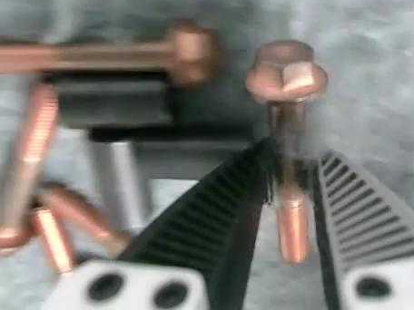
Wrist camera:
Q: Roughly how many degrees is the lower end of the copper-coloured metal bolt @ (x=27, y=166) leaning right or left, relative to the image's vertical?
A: left by 14°
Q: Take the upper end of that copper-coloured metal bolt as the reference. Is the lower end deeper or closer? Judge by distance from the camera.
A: deeper
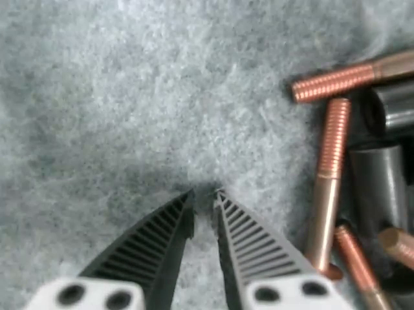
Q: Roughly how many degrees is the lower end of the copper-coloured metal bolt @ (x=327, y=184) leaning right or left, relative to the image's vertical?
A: left by 8°
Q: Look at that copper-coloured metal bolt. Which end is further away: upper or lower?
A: lower
